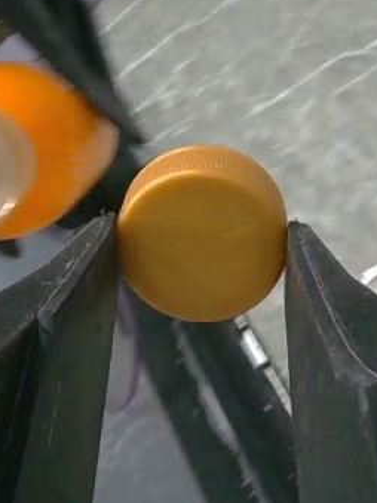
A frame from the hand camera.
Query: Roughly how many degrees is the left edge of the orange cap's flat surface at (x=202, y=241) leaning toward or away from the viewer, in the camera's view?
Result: away by 4 degrees
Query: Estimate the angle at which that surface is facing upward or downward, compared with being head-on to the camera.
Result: down by 22 degrees
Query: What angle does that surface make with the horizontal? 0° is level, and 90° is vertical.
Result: 47 degrees
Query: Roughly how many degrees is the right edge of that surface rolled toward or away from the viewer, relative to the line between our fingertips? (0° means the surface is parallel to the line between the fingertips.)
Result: toward by 2 degrees
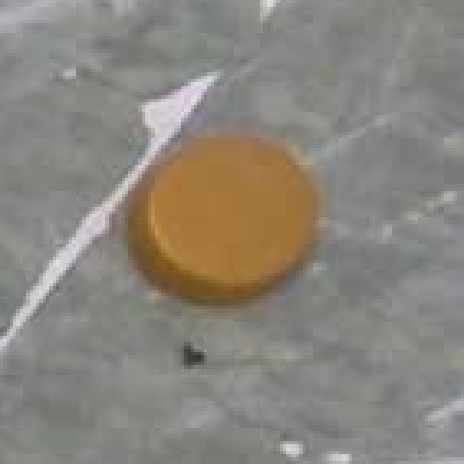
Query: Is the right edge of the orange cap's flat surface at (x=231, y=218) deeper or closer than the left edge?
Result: deeper
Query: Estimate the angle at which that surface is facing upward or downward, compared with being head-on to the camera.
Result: up by 24 degrees
